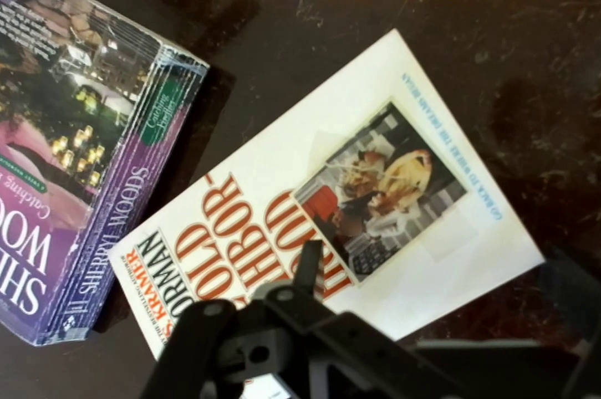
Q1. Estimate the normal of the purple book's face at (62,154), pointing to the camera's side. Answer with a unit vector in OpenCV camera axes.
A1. (-0.39, 0.00, -0.92)

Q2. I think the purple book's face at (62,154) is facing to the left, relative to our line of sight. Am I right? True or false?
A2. True

